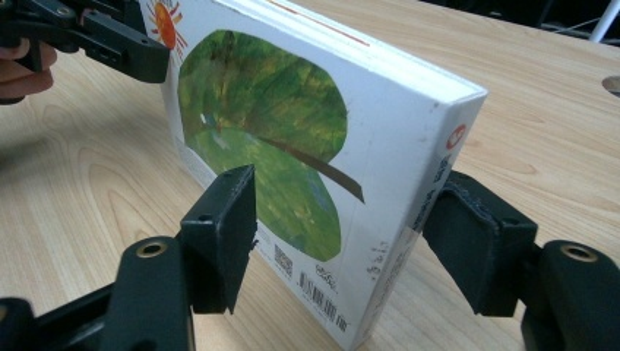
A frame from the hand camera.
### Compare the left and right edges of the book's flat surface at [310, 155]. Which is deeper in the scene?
The left edge

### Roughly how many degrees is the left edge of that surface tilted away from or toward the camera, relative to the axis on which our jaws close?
47 degrees away from the camera

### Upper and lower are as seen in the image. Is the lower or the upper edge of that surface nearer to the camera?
The upper edge

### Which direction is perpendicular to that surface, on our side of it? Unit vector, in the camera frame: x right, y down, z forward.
x=-0.73, y=0.33, z=-0.59

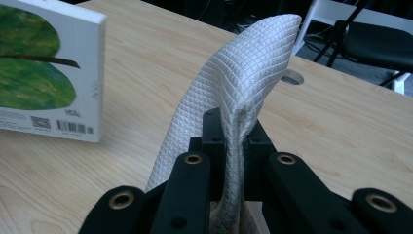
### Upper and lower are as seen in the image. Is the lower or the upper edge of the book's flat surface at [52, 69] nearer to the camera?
The upper edge

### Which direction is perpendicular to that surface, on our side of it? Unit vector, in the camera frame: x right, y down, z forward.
x=0.05, y=0.69, z=-0.72

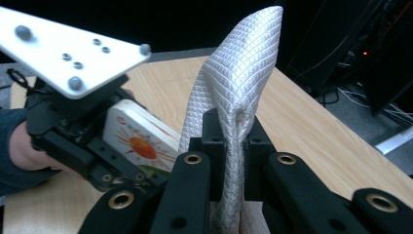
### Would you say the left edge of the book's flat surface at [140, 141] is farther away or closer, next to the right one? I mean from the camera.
Farther away

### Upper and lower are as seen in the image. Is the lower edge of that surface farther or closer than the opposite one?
Farther

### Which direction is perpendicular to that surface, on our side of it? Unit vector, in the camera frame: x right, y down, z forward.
x=-0.37, y=0.50, z=-0.78

